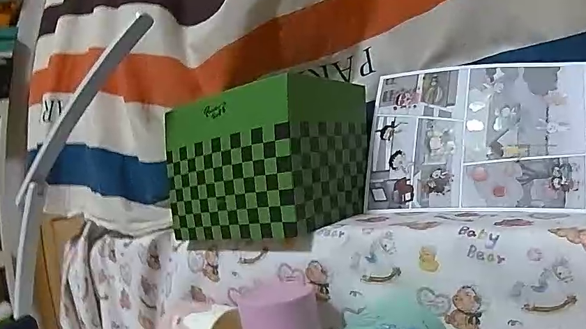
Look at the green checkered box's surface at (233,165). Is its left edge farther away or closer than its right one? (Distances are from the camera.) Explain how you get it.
Normal (right, down, forward): (-0.61, 0.08, -0.79)
Result: Farther away
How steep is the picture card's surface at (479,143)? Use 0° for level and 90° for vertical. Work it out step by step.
Normal (right, down, forward): (-0.57, -0.29, -0.77)
Up: (-0.06, -1.00, 0.03)
Result: 73°
